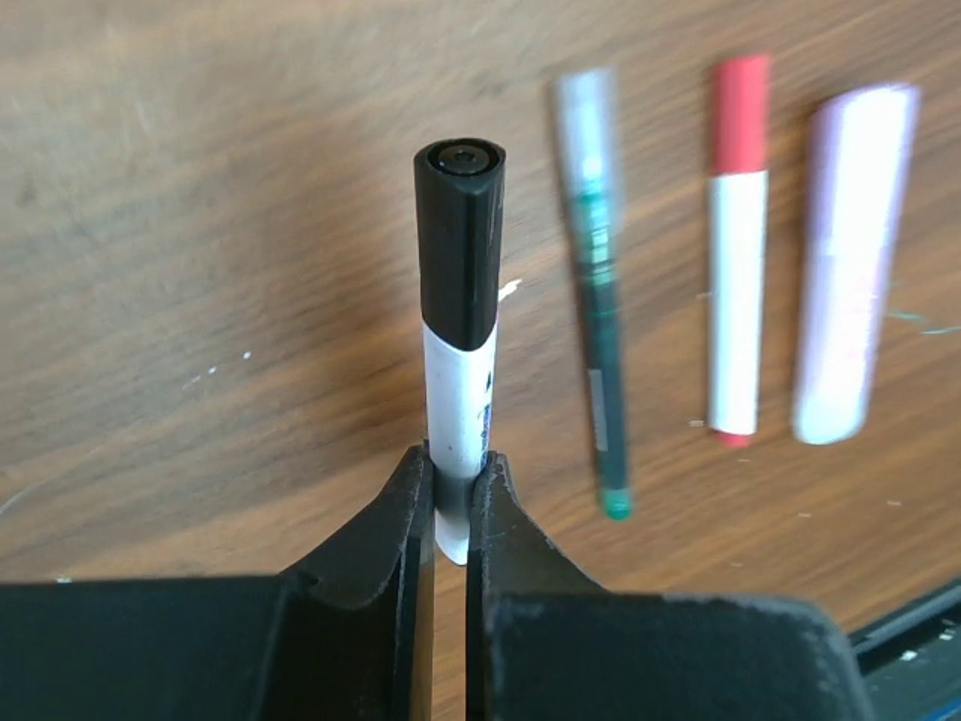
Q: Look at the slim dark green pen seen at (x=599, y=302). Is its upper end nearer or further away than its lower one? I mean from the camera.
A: nearer
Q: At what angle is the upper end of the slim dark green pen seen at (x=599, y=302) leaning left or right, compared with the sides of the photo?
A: 5° left
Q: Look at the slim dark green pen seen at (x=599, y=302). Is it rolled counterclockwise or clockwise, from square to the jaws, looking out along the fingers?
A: counterclockwise
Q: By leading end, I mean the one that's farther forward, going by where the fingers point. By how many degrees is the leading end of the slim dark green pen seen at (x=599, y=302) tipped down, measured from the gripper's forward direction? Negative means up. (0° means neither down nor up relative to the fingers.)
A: -66
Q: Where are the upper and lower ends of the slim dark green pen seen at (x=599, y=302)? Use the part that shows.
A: (x=579, y=72) and (x=616, y=519)
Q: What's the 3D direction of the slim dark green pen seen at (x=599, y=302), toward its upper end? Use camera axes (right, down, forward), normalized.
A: [-0.16, -0.90, -0.40]
